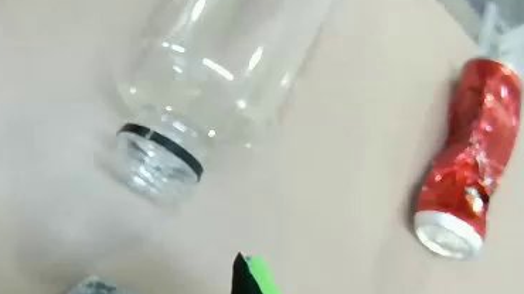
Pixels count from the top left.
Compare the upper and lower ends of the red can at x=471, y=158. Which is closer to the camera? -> lower
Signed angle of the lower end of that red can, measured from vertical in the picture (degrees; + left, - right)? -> 19
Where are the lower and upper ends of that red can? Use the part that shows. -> x=434, y=253 and x=499, y=61
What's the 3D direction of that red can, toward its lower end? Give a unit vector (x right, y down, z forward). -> [-0.47, 0.83, -0.31]
